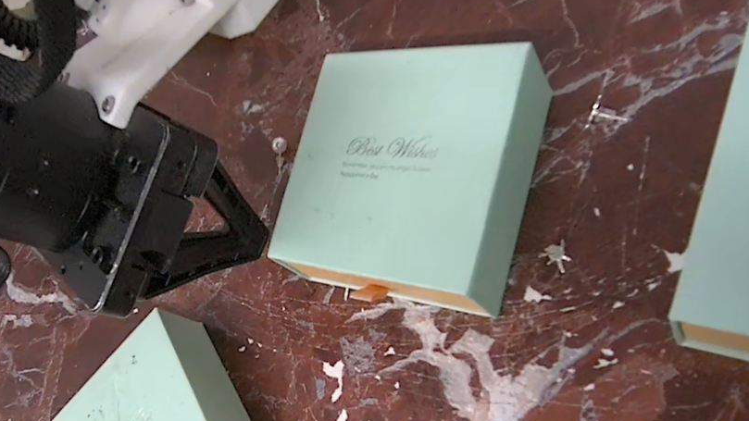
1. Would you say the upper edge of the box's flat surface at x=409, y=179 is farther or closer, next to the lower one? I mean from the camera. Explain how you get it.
Normal (right, down, forward): (-0.44, -0.36, -0.82)
Result: farther
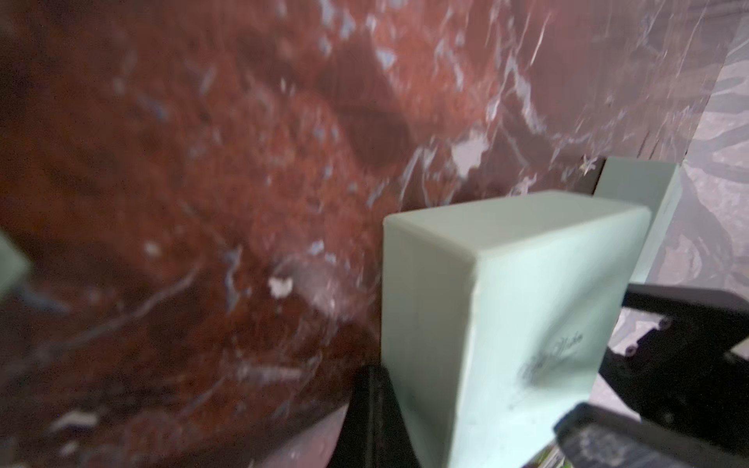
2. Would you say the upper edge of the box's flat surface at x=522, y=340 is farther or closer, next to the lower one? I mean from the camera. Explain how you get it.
Normal (right, down, forward): (0.48, 0.28, -0.83)
Result: closer
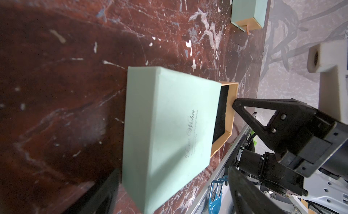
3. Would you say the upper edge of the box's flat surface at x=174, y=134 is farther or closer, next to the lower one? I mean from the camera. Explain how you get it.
Normal (right, down, forward): (0.70, 0.20, -0.68)
Result: closer
